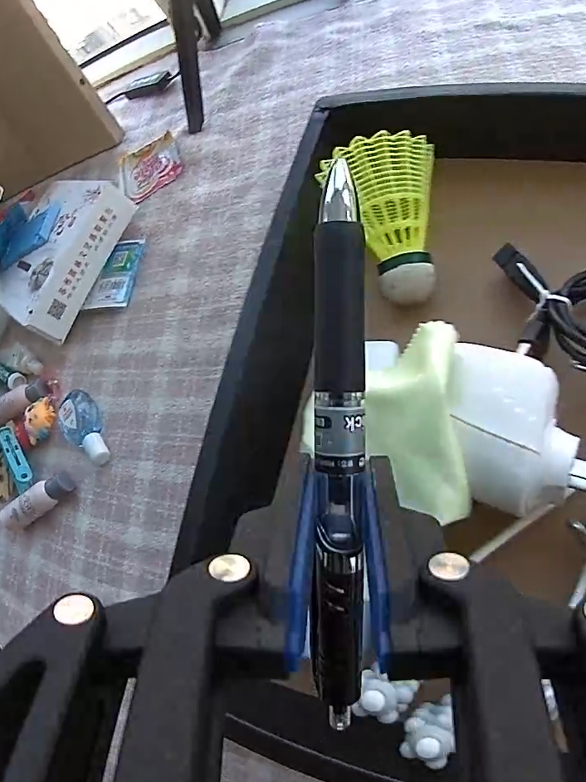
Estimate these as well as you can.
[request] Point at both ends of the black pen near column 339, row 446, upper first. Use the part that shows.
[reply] column 340, row 158 and column 337, row 729
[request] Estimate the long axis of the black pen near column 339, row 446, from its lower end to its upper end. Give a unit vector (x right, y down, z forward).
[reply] (0.00, -1.00, -0.06)
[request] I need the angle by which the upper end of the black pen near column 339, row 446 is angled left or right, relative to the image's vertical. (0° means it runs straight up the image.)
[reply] 0°.
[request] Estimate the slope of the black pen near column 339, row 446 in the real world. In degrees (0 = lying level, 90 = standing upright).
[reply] 20°.
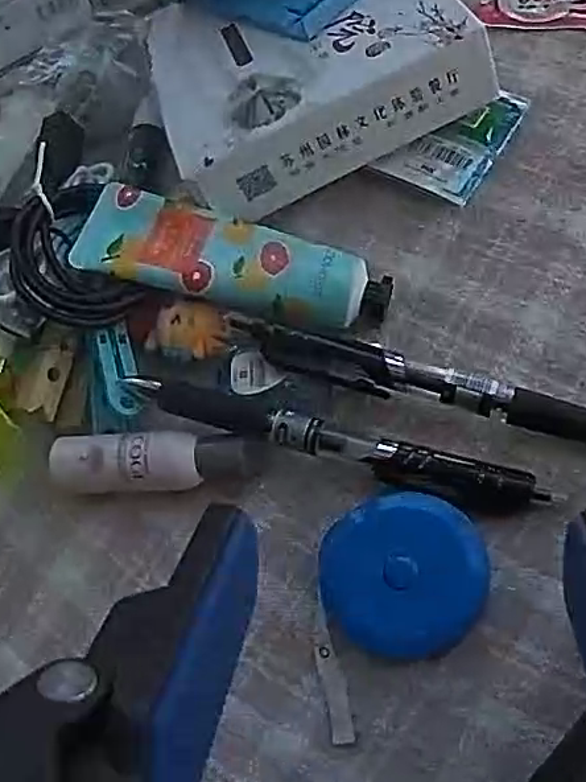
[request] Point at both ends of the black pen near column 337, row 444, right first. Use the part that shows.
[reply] column 551, row 503 and column 126, row 378
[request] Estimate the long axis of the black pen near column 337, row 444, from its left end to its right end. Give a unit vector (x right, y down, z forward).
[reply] (0.92, 0.27, -0.28)
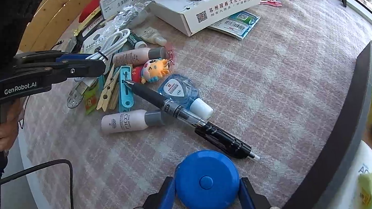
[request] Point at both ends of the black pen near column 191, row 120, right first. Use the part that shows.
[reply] column 258, row 162 and column 124, row 79
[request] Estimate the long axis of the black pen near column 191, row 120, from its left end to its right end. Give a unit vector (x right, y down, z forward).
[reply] (0.81, 0.48, -0.34)
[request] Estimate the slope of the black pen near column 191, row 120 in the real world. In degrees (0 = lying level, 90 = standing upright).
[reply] 6°.
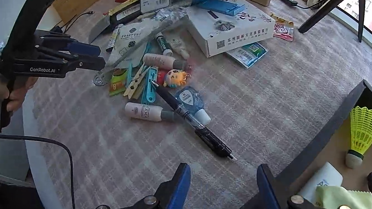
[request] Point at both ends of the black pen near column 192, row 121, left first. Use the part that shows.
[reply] column 151, row 80 and column 234, row 162
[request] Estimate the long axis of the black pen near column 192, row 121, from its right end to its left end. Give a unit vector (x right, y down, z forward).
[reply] (-0.68, -0.67, 0.30)
